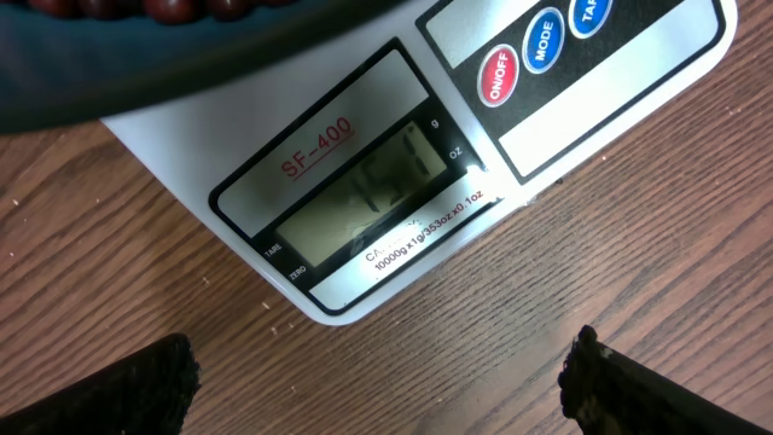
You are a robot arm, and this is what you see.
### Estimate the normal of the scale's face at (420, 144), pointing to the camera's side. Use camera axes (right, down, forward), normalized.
[0.10, 0.39, -0.92]

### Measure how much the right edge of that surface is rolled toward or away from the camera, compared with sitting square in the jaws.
6° away from the camera

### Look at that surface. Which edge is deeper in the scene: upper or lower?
the lower edge

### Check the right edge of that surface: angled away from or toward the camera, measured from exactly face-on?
away from the camera

